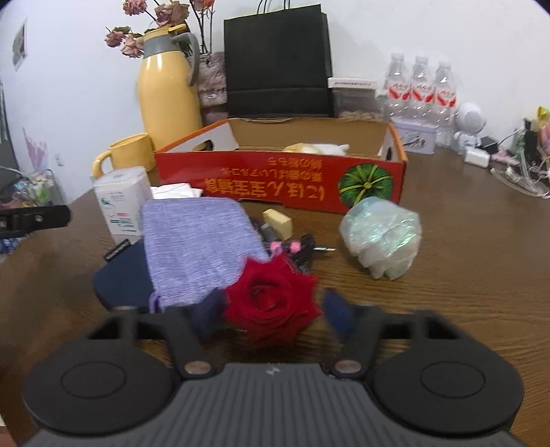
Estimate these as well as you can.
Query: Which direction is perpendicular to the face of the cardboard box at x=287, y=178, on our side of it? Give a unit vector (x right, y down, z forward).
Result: x=-0.33, y=0.57, z=-0.76
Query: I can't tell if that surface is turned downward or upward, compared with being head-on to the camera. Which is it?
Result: downward
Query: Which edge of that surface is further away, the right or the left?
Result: the left edge
